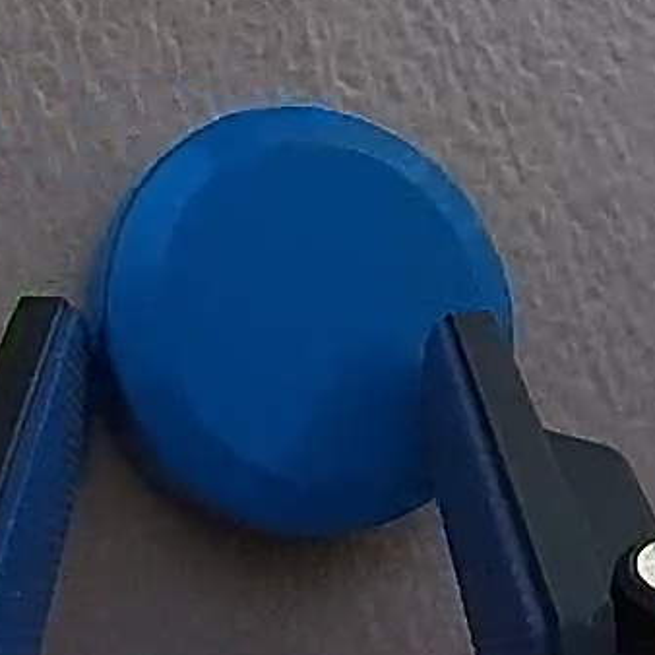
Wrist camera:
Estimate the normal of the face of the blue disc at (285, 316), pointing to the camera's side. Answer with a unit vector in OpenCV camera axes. [0.40, -0.16, -0.90]
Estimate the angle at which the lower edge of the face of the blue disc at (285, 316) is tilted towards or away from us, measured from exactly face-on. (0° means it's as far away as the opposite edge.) Towards by 10°.
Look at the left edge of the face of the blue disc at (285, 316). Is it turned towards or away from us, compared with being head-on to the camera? Towards.
